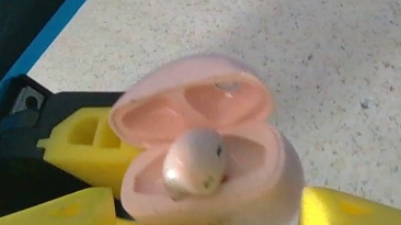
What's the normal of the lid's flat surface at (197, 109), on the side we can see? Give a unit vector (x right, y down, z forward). (-0.21, 0.62, -0.76)
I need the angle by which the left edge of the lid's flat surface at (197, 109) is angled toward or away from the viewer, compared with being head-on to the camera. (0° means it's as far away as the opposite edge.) 16 degrees away.
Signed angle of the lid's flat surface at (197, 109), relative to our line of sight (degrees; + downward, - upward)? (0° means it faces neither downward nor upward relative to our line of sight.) 39
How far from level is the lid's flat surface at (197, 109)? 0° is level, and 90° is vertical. 67 degrees.
